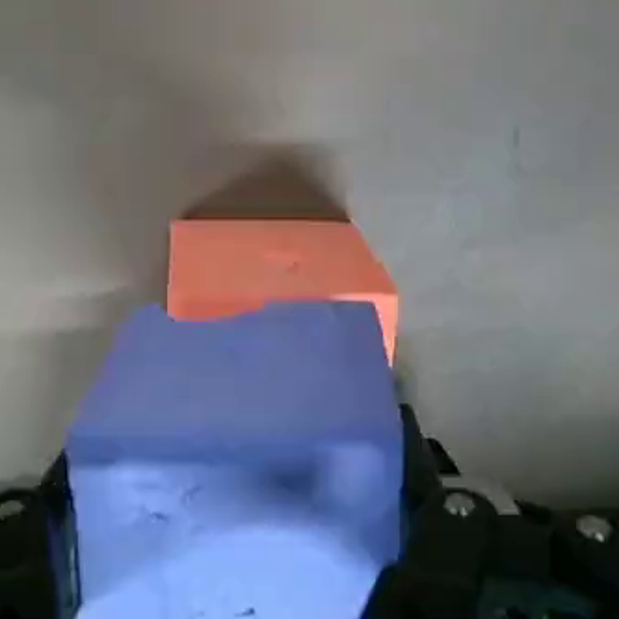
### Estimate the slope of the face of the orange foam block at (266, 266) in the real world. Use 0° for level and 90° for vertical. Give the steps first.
Normal (right, down, forward): [0.07, -0.93, -0.35]
Up: [0.11, 0.44, -0.89]
Result: 85°

